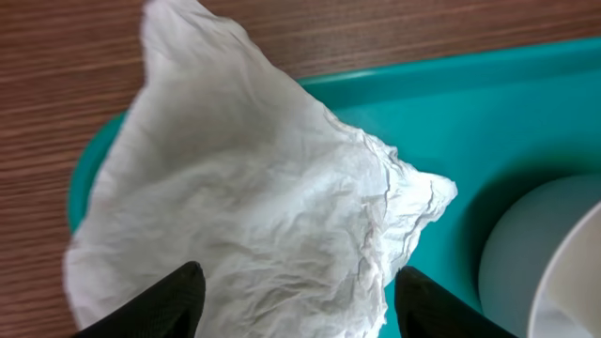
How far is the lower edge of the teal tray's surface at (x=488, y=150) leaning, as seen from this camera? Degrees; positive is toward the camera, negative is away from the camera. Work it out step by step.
Normal (right, down, forward): [0.07, 0.13, -0.99]
Result: -6
